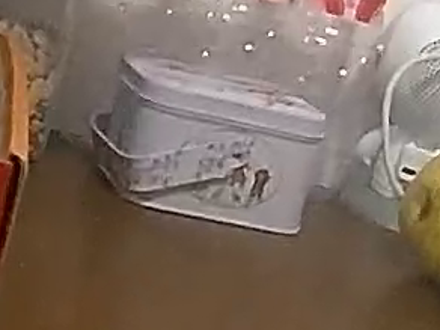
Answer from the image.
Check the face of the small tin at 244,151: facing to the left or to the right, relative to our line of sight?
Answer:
Right
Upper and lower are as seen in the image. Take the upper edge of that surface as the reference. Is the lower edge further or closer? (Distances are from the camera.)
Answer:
Further
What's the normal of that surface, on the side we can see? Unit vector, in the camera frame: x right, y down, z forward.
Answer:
x=0.33, y=0.22, z=-0.92
